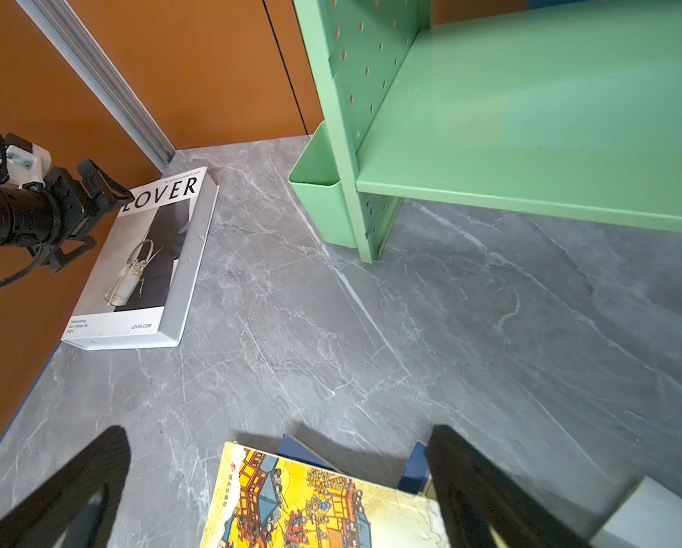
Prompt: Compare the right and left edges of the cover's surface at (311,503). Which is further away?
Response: the left edge

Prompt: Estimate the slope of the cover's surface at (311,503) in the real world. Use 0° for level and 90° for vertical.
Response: 8 degrees

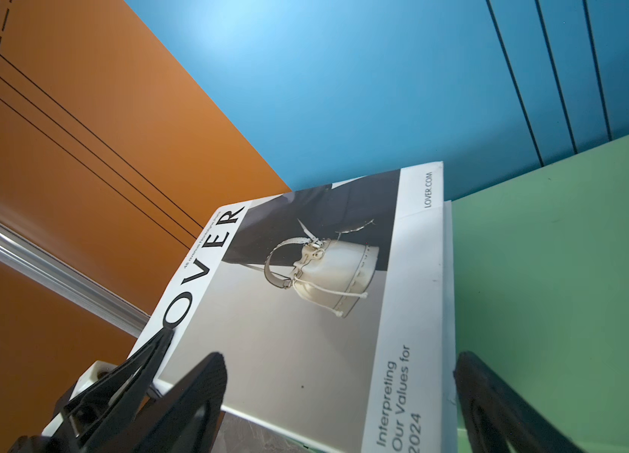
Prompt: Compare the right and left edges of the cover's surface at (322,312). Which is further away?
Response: the left edge

